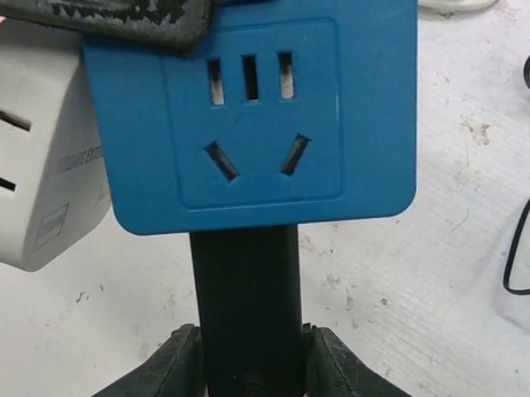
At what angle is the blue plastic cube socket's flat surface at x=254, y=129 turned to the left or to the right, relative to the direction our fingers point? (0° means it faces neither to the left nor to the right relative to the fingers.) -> 2 deg to the left
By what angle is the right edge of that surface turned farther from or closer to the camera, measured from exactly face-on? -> 3 deg closer to the camera
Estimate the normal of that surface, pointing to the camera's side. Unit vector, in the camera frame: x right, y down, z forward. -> [-0.03, 0.25, -0.97]
